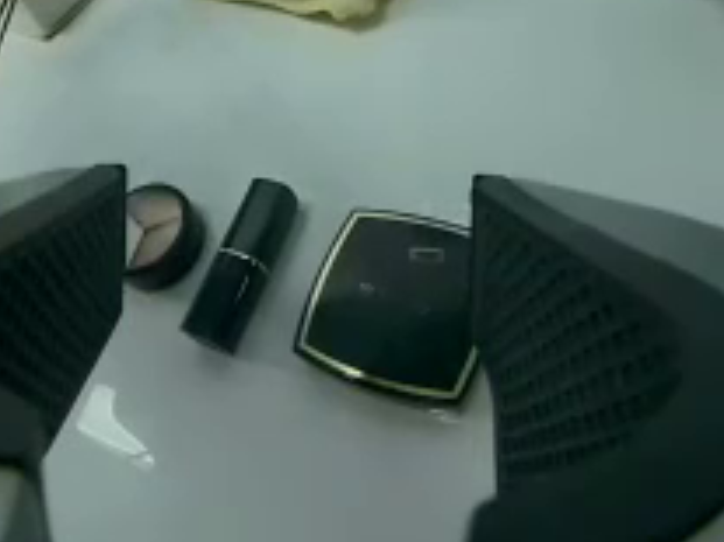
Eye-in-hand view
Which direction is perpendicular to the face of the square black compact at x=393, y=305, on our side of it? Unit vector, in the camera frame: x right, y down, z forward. [-0.20, -0.37, -0.91]
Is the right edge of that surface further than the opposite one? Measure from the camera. no
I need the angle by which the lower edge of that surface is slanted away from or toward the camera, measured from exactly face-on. toward by 19°
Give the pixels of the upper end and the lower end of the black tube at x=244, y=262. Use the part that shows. x=282, y=183 and x=204, y=344
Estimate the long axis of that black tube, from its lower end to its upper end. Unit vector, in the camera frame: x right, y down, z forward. [0.31, -0.90, 0.32]
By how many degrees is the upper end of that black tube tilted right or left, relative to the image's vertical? right by 26°
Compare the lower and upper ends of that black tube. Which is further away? upper
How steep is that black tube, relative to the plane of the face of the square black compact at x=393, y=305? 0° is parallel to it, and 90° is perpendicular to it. 1°
